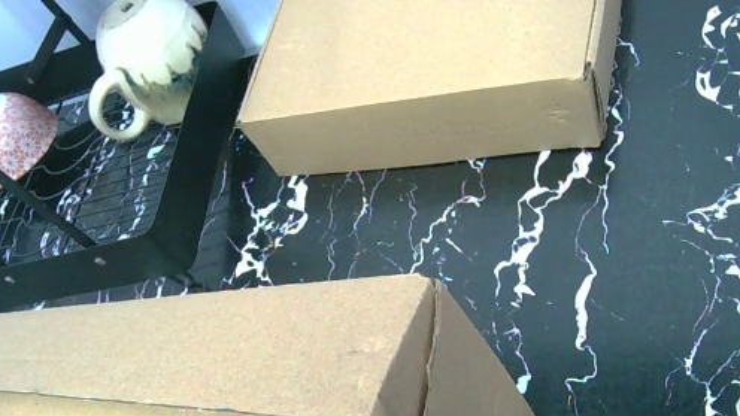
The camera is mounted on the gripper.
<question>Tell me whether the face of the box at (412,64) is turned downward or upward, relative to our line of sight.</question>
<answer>upward</answer>
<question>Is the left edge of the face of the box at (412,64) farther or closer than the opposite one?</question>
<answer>farther</answer>
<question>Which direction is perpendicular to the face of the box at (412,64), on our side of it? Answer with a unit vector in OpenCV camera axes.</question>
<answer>(-0.43, -0.55, -0.72)</answer>
